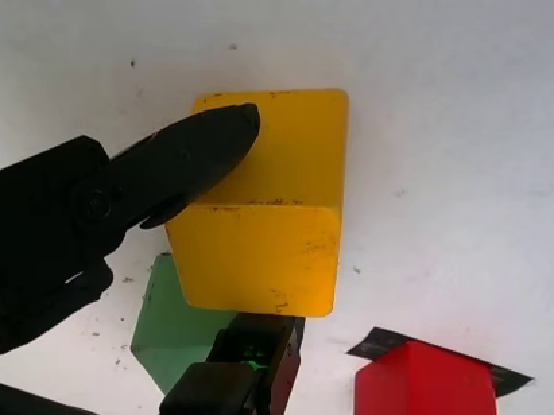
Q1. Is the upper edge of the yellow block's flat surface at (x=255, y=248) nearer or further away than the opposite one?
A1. Nearer.

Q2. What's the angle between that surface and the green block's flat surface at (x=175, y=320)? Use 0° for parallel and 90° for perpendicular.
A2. 82 degrees.

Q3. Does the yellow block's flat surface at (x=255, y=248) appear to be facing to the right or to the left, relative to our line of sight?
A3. To the left.

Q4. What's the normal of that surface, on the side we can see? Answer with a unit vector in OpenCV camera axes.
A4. x=-0.12, y=0.63, z=-0.76

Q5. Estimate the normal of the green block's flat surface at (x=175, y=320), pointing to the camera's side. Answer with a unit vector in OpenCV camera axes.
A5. x=-0.36, y=-0.65, z=-0.67

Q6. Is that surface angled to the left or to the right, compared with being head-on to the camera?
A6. To the left.

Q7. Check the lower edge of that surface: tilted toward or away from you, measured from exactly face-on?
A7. Toward me.

